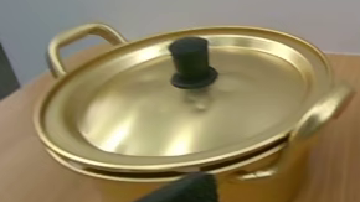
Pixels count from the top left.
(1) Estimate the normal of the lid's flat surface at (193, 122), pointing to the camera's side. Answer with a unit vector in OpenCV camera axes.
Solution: x=-0.23, y=-0.82, z=-0.53
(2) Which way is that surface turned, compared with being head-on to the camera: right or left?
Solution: Left.
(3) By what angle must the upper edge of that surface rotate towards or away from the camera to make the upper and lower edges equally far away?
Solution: Turn it 54° towards the camera.
